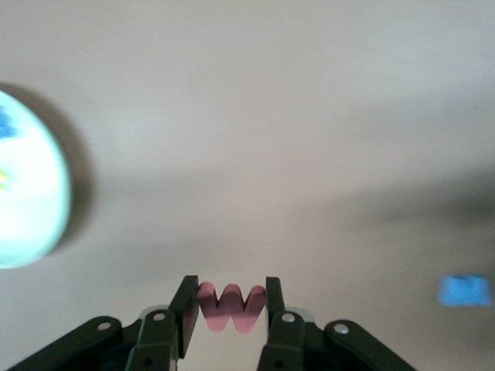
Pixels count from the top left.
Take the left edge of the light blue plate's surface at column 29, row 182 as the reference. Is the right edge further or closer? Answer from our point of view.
closer
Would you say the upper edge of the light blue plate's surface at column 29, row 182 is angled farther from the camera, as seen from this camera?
nope
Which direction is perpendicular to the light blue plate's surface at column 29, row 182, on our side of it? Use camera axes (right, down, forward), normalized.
(-0.15, 0.20, -0.97)
